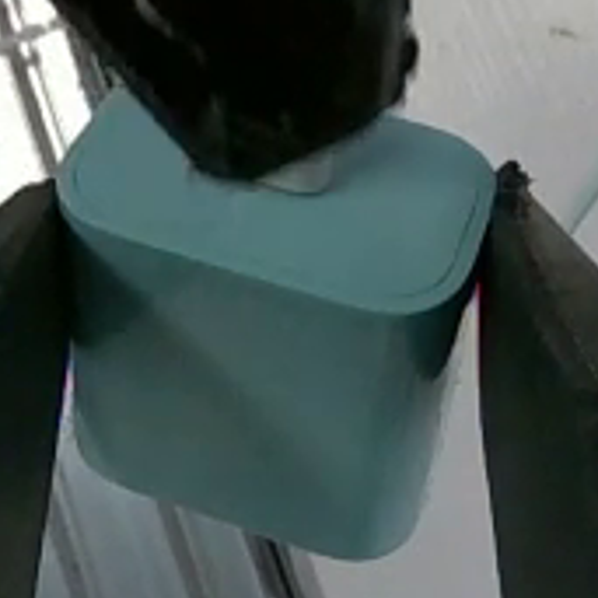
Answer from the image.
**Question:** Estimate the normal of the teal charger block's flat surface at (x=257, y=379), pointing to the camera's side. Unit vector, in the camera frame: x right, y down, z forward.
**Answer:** [-0.27, 0.69, -0.67]

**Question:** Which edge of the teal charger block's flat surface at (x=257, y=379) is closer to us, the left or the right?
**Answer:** Right.

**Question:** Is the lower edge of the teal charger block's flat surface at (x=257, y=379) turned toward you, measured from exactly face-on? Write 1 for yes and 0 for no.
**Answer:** 0

